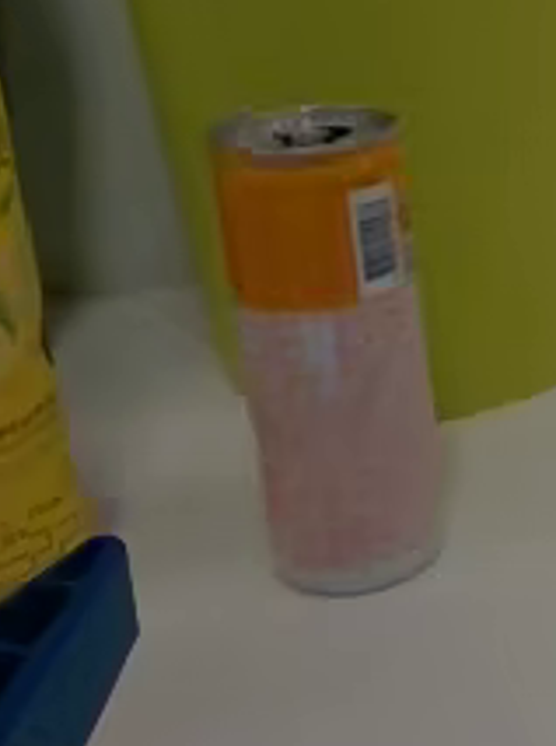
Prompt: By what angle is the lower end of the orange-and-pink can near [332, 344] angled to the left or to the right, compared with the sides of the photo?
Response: 6 degrees right

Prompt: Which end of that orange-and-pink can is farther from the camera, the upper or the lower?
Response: Lower

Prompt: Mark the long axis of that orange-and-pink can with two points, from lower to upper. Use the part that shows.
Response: [359, 591] and [308, 106]

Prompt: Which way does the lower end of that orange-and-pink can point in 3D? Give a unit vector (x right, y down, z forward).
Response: x=0.12, y=0.91, z=0.39

